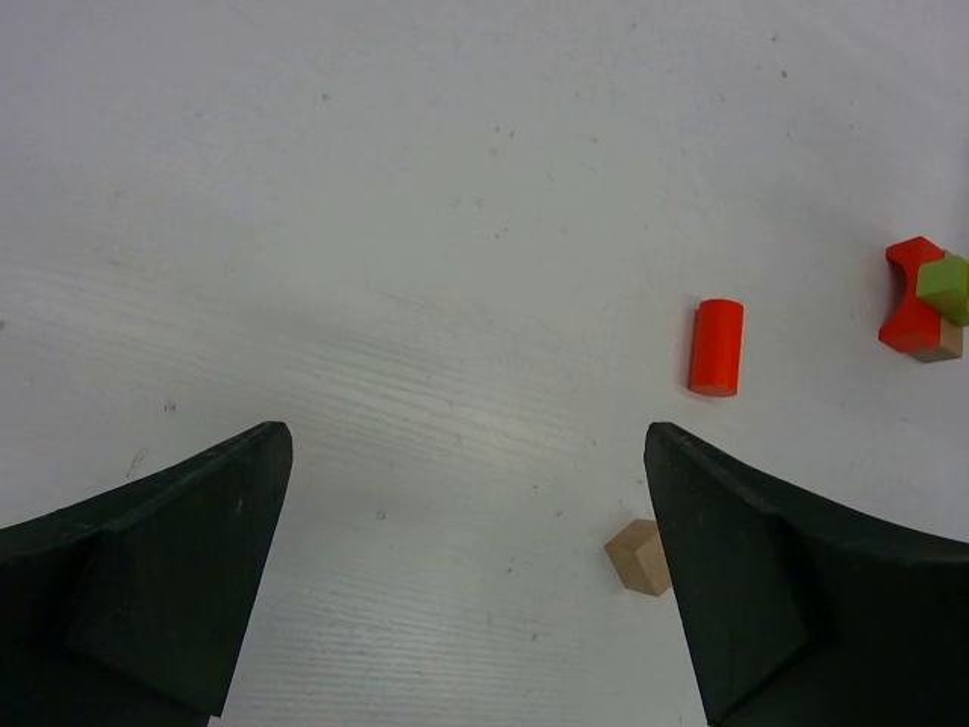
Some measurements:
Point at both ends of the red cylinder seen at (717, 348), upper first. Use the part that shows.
(721, 298) and (713, 396)
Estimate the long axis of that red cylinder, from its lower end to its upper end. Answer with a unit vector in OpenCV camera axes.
[0.18, -0.95, 0.24]
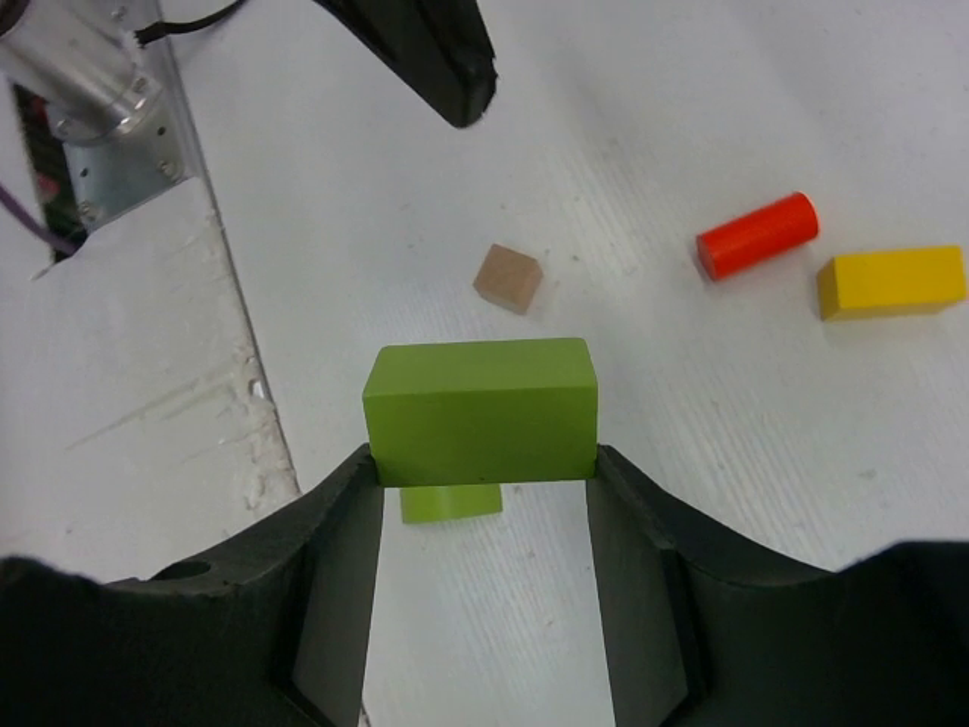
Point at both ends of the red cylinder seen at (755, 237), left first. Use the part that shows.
(701, 261) and (814, 212)
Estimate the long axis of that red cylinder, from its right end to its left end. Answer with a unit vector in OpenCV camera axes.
[-0.90, 0.39, 0.18]
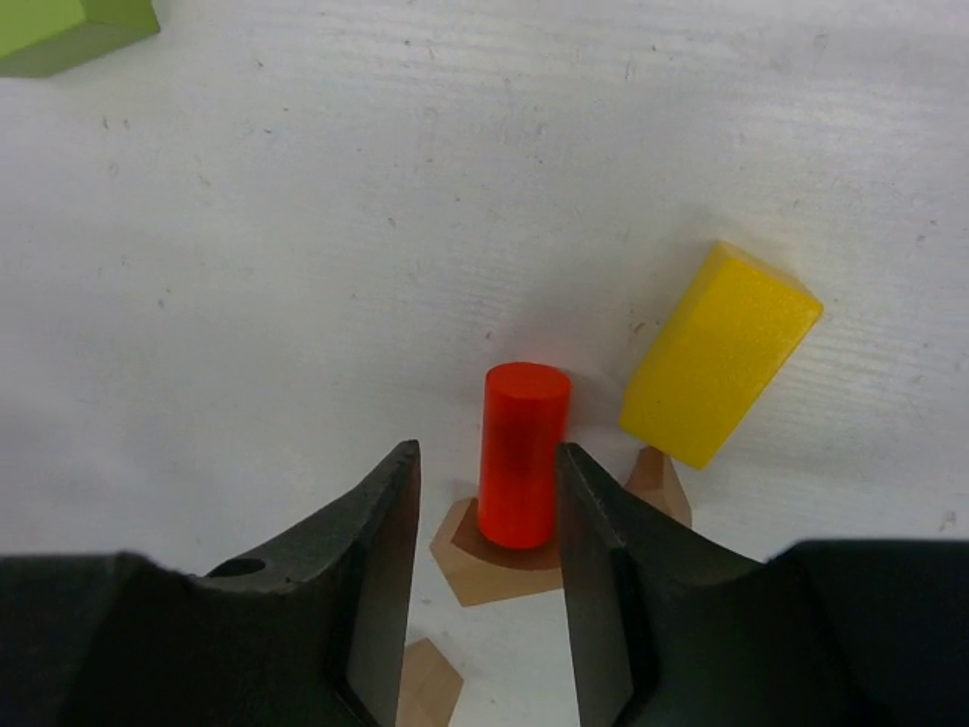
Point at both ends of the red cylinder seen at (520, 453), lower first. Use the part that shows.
(510, 548) and (530, 362)
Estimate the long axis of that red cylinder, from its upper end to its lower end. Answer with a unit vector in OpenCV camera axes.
[-0.07, 0.93, 0.36]
